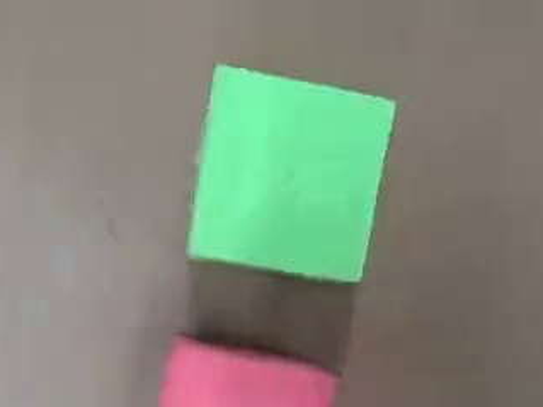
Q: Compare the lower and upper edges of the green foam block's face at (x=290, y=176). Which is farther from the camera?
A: The upper edge
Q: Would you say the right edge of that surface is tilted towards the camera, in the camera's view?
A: Nope
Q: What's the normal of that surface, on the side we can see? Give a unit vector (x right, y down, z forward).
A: [0.18, -0.12, -0.98]
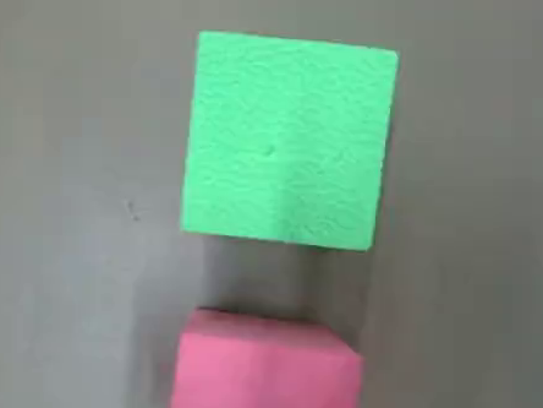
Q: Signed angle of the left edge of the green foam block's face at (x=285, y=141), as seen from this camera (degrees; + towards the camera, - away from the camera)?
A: 6
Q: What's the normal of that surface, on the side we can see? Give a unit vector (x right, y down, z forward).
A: [0.08, -0.10, -0.99]
